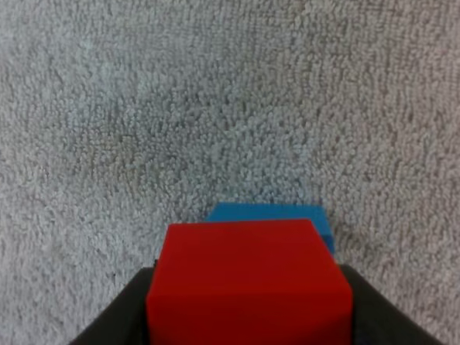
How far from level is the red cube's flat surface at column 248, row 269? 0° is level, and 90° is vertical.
80°

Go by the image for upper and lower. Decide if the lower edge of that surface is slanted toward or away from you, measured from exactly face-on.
Toward

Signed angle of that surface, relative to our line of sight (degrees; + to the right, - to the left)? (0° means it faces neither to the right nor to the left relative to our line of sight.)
-3

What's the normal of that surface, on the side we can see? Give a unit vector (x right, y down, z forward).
x=-0.04, y=-0.96, z=-0.27

